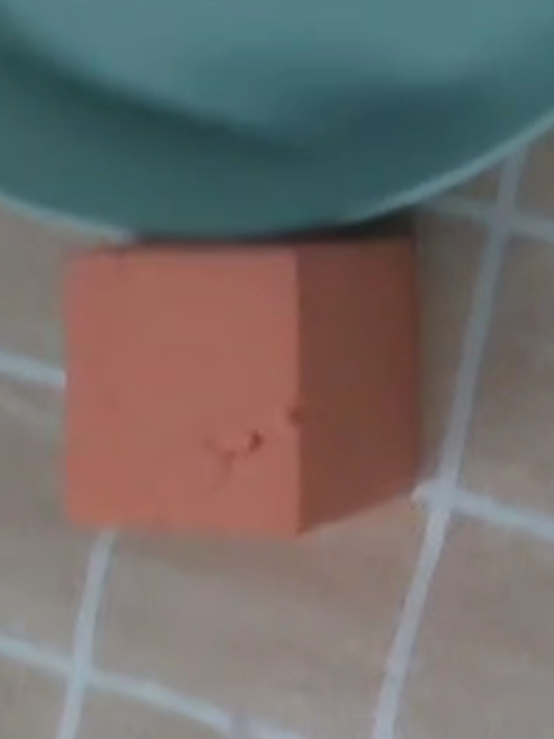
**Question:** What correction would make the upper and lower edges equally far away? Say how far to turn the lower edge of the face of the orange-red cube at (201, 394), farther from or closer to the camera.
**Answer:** turn it closer to the camera by 8°

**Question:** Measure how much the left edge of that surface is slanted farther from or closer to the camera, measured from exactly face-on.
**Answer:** farther by 28°

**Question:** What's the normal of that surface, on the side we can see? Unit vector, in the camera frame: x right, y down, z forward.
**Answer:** (-0.44, 0.11, -0.89)

